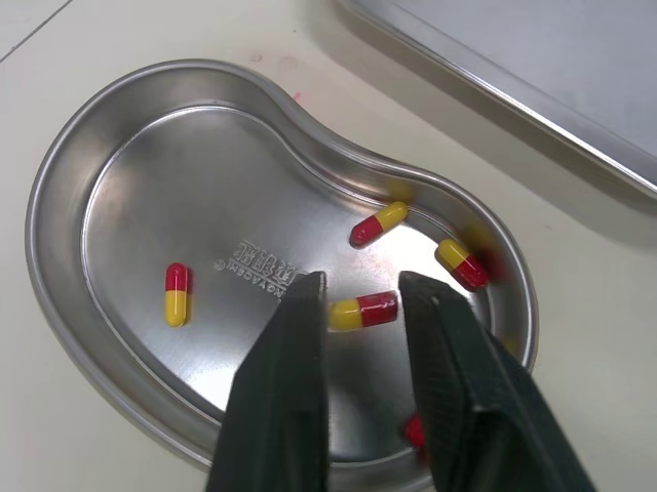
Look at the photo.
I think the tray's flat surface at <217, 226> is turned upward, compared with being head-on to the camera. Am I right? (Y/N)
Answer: Y
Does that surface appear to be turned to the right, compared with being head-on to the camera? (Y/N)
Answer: N
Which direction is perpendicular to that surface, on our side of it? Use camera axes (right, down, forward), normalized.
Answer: (-0.09, -0.24, -0.97)
